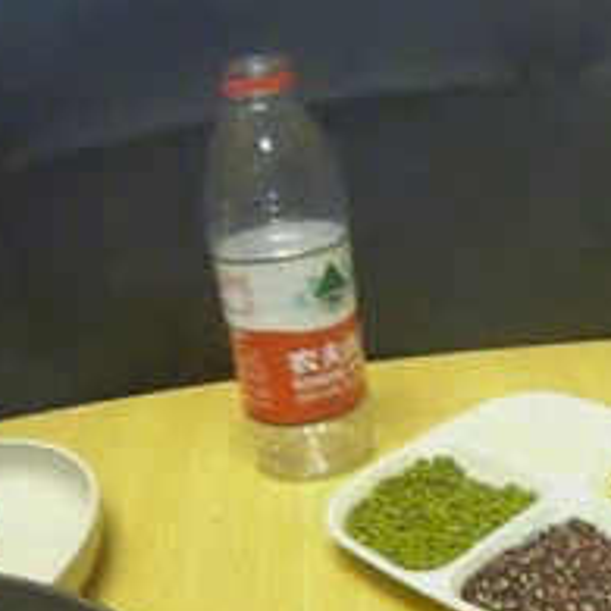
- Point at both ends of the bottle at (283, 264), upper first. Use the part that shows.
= (260, 55) and (311, 477)
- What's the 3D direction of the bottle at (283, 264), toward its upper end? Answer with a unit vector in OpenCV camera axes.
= (-0.11, -0.98, -0.18)
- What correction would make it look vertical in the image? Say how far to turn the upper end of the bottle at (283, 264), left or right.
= Turn it 7° right.
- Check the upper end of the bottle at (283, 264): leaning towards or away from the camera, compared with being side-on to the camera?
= Towards.
